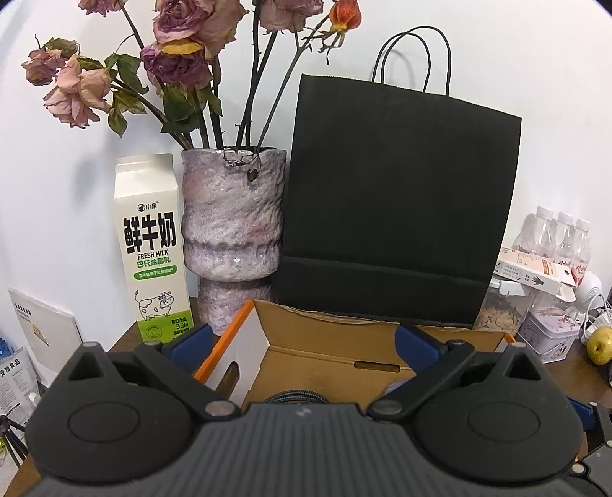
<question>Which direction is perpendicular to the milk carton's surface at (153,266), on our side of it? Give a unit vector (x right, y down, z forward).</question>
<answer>x=0.53, y=0.32, z=-0.78</answer>
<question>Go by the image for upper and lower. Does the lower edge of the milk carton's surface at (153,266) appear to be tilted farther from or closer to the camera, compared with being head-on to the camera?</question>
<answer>farther</answer>
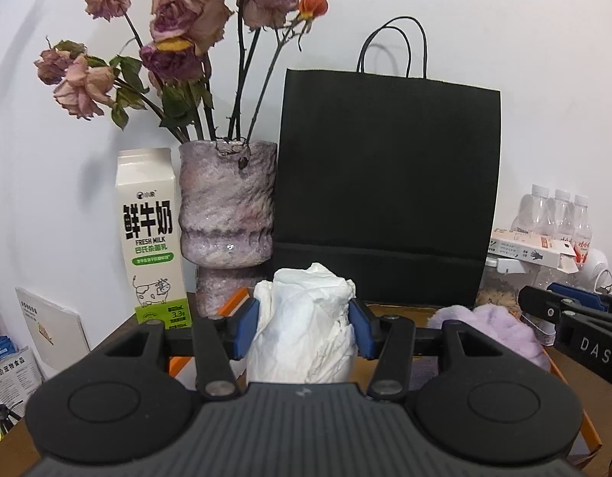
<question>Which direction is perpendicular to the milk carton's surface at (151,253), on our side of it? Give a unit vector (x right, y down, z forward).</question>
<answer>x=0.51, y=0.24, z=-0.82</answer>
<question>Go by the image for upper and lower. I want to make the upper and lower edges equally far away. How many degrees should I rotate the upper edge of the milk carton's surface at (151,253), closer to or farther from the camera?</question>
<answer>turn it farther from the camera by 17 degrees</answer>
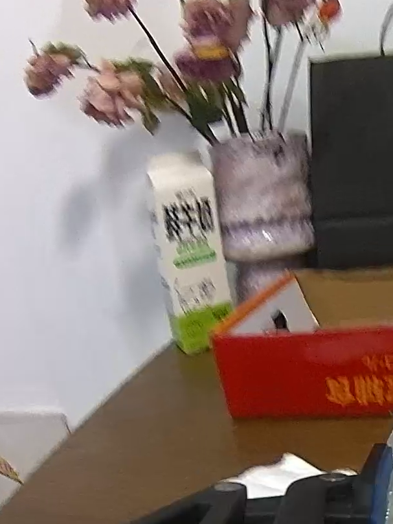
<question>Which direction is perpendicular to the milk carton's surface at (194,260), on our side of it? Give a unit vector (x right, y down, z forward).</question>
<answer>x=0.22, y=0.06, z=-0.97</answer>
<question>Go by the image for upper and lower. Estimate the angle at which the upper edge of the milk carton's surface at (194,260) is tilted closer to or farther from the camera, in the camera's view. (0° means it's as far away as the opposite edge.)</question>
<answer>closer by 3 degrees</answer>
